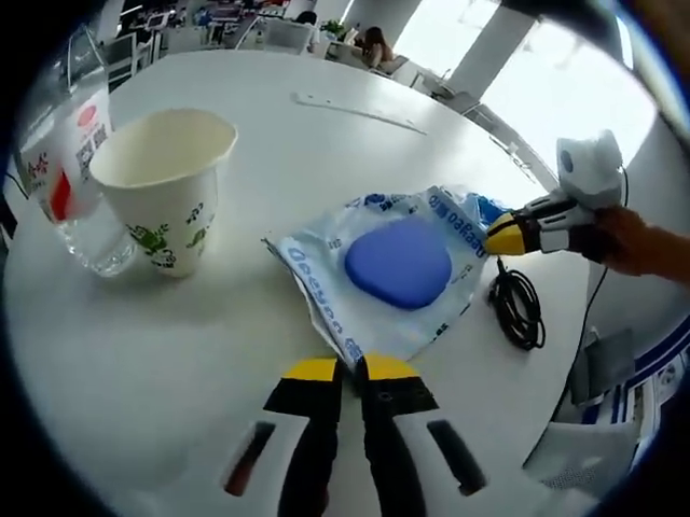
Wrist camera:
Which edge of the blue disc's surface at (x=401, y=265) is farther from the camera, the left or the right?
Right

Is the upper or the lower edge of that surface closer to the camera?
Lower

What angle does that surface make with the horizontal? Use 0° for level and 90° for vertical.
1 degree

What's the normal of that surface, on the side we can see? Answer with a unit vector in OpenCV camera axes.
[0.32, -0.52, -0.79]

